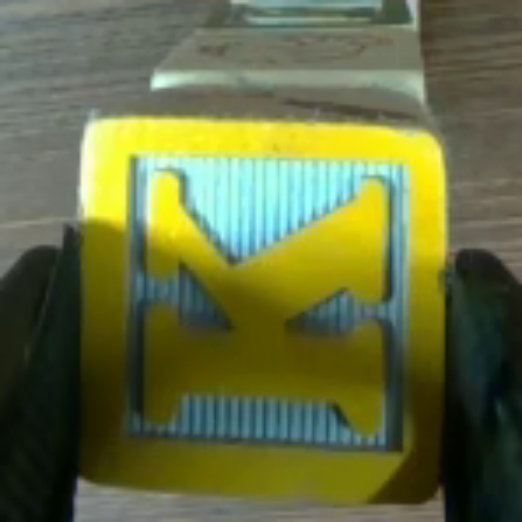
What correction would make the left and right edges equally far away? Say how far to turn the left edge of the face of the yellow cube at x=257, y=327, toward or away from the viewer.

turn it toward the viewer by 6 degrees

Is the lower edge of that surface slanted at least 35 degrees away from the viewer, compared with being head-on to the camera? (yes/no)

no

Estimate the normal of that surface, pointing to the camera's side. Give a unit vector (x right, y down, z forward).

(-0.10, 0.26, -0.96)

